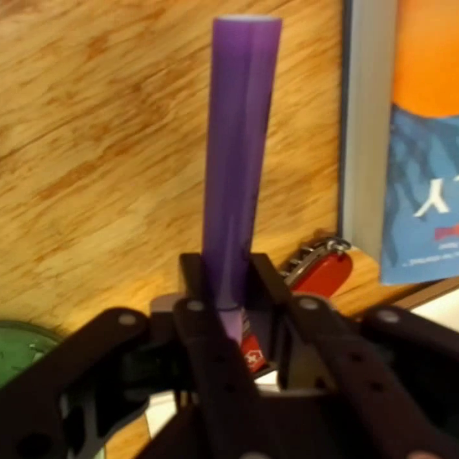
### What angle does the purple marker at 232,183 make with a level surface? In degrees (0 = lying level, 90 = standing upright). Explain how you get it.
Ends: upper 245,15; lower 220,338
Axis, lower to upper (right, down, forward): [0.07, -0.86, -0.51]
Up: [0.26, 0.44, -0.86]
Result: 5°

